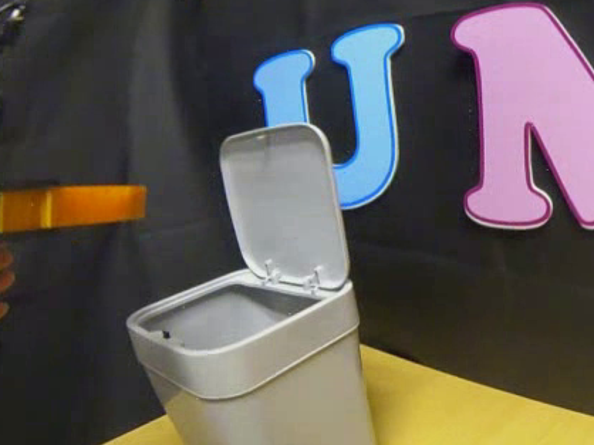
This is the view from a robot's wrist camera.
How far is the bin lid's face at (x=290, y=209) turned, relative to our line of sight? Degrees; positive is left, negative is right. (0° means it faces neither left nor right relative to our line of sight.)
49
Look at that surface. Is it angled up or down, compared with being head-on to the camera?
down
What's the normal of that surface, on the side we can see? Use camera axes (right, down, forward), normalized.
[-0.72, 0.27, -0.64]
